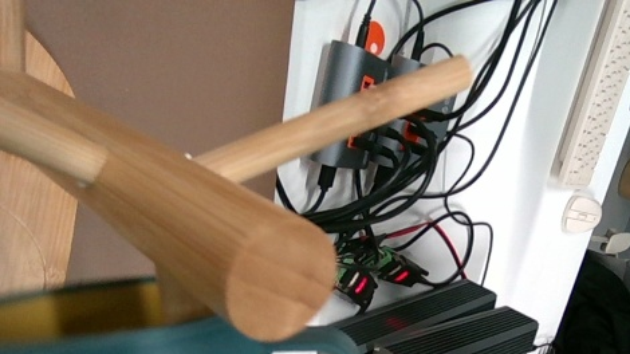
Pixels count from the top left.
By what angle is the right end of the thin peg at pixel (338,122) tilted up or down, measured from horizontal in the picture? Up by 22°.
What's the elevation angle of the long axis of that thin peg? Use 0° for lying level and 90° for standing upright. 28°.
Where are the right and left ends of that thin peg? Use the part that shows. (472,69) and (202,176)
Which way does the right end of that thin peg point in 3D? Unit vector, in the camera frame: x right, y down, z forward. [0.92, -0.39, -0.01]
